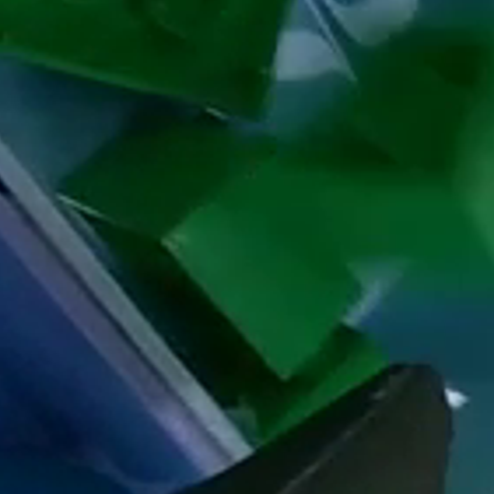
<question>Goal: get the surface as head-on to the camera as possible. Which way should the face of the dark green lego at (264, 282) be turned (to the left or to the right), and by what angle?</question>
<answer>turn it 33° left</answer>
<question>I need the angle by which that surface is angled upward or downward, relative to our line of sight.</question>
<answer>15° down</answer>
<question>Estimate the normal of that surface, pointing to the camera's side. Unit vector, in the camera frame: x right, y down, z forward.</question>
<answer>x=0.52, y=0.20, z=-0.83</answer>
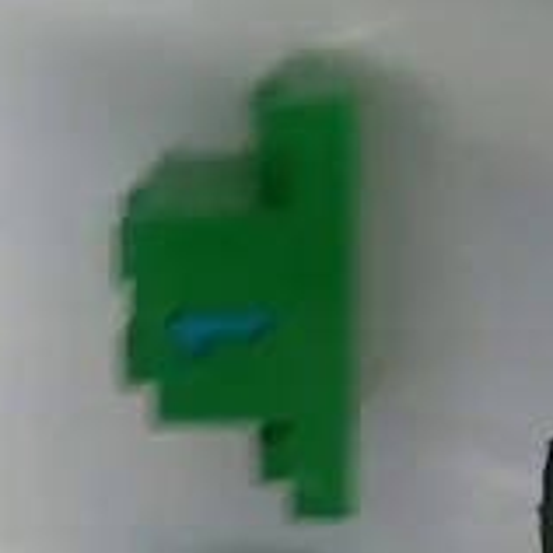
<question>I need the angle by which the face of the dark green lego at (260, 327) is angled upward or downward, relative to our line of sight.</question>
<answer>21° down</answer>
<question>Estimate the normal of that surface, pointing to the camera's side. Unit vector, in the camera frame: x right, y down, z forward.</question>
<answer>x=0.02, y=0.33, z=-0.94</answer>
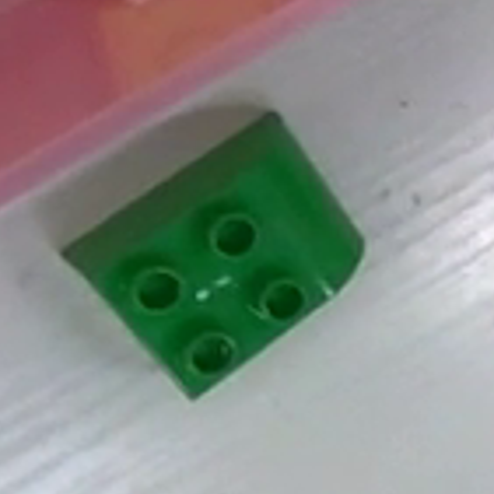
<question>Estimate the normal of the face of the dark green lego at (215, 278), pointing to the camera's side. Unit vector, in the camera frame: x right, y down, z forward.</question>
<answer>x=0.29, y=0.20, z=-0.94</answer>
